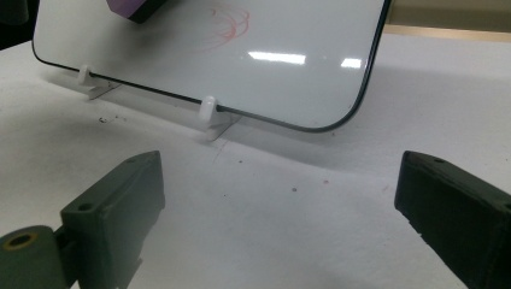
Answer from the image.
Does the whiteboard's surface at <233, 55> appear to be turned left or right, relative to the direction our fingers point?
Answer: left
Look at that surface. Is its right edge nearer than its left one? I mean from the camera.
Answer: yes
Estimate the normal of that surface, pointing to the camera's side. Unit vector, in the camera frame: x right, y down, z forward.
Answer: x=-0.43, y=-0.03, z=-0.90
